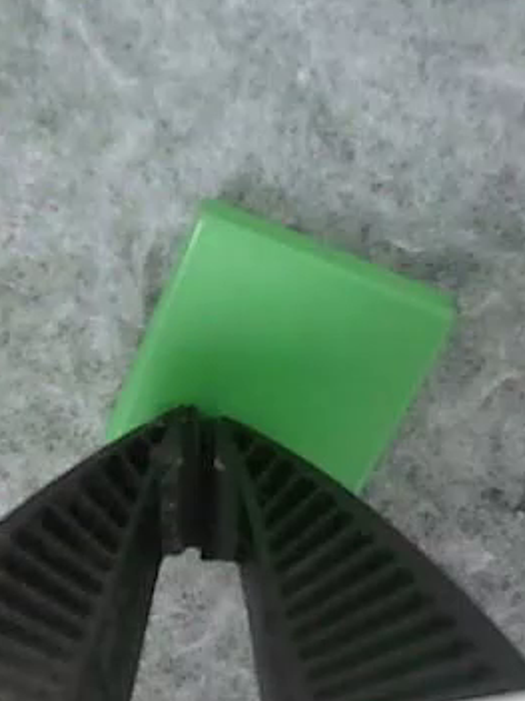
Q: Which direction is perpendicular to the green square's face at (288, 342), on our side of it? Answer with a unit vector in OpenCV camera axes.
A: x=0.03, y=0.30, z=-0.95
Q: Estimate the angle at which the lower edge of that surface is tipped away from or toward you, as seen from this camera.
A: away from me by 17°
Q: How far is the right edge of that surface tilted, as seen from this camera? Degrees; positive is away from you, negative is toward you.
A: 4
